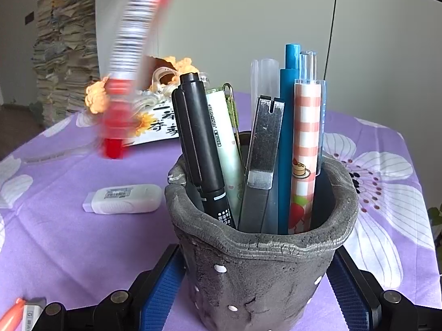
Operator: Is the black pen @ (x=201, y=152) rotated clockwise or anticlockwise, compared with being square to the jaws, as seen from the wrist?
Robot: Anticlockwise.
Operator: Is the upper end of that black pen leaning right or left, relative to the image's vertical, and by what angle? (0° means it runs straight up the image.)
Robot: 15 deg left.
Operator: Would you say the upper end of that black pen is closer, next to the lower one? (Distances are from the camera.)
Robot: Yes.
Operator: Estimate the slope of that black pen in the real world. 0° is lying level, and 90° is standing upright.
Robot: 65 deg.
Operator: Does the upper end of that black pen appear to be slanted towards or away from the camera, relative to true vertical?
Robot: Away from the camera.
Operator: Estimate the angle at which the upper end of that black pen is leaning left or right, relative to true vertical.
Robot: 12 deg left.
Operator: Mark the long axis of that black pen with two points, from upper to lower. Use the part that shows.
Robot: (x=182, y=74) and (x=223, y=230)
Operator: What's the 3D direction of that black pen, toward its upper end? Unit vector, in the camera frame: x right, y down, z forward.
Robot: x=-0.24, y=-0.95, z=-0.21
